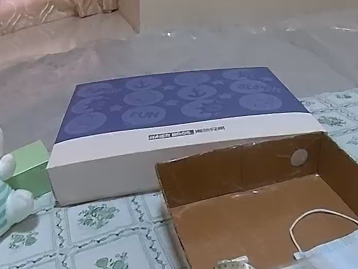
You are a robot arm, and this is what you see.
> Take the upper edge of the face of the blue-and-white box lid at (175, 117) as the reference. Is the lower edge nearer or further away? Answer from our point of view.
Nearer
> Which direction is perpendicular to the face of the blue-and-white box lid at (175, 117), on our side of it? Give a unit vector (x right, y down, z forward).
(-0.07, -0.88, -0.47)
